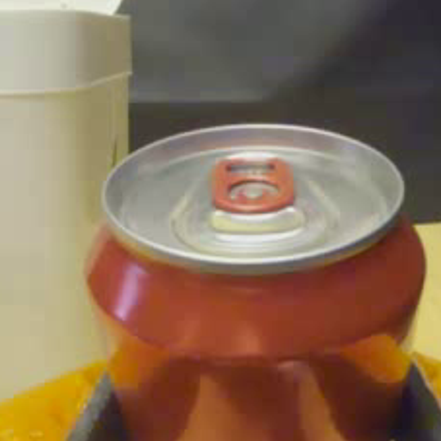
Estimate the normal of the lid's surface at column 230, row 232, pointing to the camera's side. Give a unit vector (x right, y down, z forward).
[-0.04, -0.79, -0.61]

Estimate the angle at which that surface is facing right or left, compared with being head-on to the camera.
3 degrees left

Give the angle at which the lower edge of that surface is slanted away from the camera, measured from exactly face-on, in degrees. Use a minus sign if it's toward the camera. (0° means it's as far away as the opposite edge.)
-51

